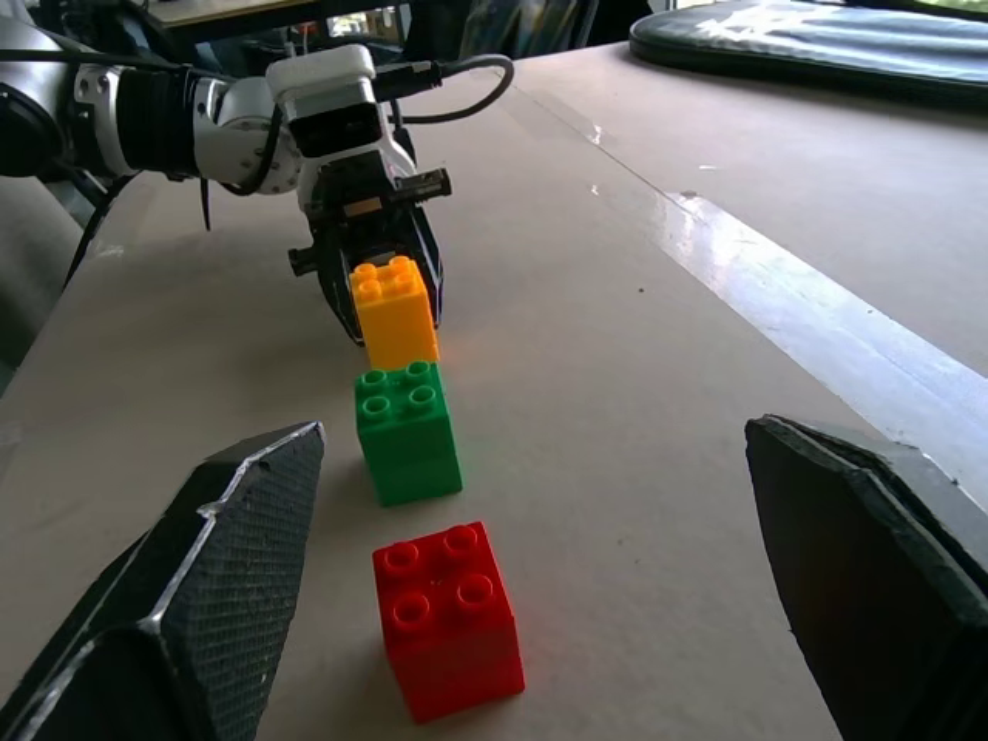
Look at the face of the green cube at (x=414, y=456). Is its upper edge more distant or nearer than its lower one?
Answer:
nearer
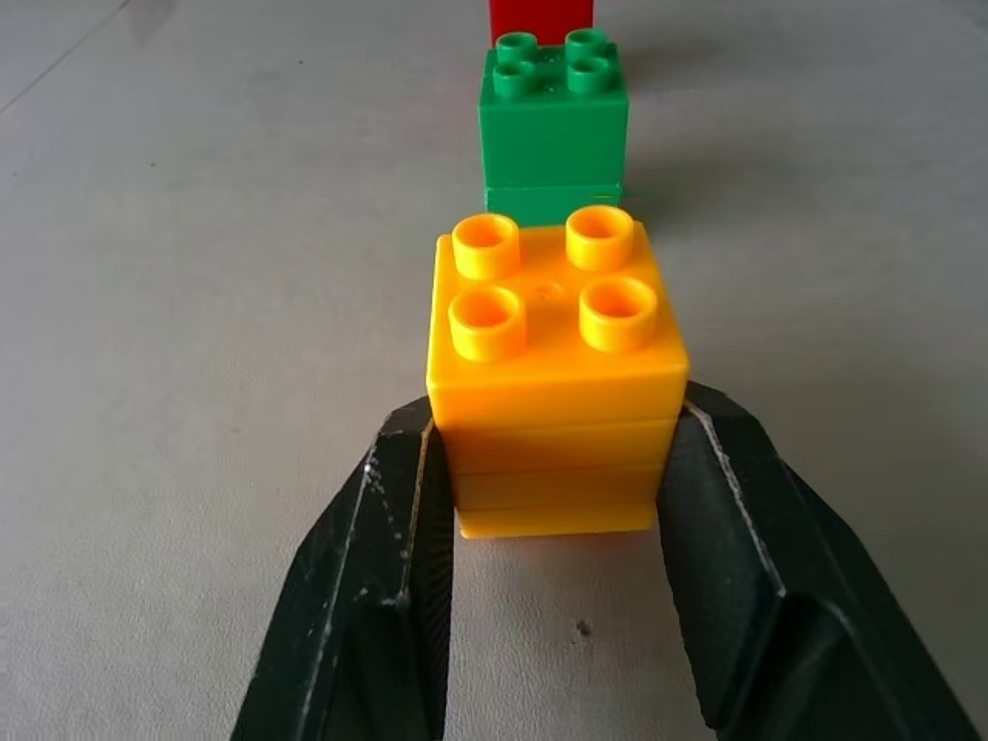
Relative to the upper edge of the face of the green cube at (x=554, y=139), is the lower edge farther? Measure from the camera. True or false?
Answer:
true
